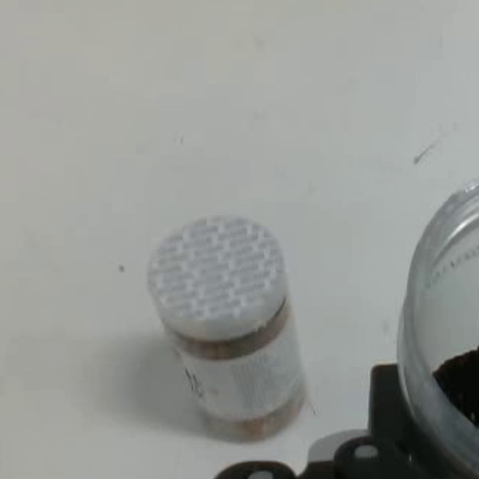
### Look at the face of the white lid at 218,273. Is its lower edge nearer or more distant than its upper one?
nearer

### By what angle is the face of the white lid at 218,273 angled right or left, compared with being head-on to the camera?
11° left

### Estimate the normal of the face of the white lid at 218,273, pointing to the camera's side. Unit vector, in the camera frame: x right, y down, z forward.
[-0.14, -0.61, -0.78]

